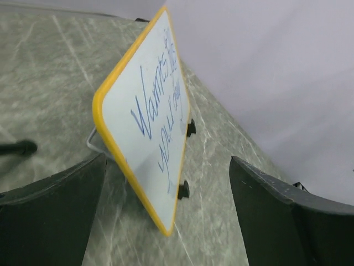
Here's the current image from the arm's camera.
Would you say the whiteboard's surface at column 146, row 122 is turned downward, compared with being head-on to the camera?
nope
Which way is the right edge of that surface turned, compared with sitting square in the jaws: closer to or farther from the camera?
farther from the camera
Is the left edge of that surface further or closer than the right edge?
closer
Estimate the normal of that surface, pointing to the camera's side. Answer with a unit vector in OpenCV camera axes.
(0.96, -0.09, -0.25)
